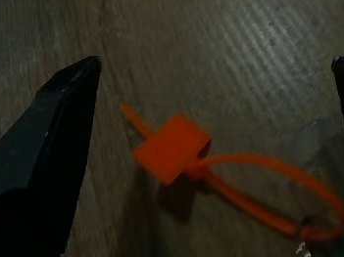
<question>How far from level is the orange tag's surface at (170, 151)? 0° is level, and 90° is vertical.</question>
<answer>9°</answer>
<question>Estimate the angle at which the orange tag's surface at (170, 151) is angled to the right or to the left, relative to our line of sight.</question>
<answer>left by 21°</answer>
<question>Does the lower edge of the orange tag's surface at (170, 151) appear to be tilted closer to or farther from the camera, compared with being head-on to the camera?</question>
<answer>closer</answer>
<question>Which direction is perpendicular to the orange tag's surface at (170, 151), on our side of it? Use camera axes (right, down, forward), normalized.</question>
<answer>[-0.31, -0.47, -0.83]</answer>
